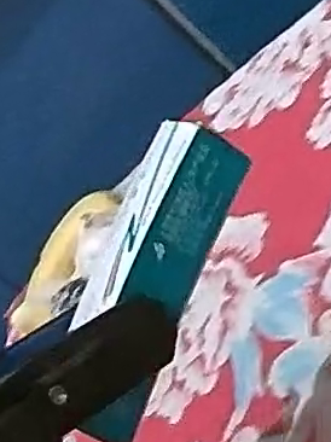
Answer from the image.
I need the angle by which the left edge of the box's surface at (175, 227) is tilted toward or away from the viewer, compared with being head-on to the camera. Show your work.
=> Normal (right, down, forward): [0.20, 0.12, -0.97]
Result: 12 degrees toward.
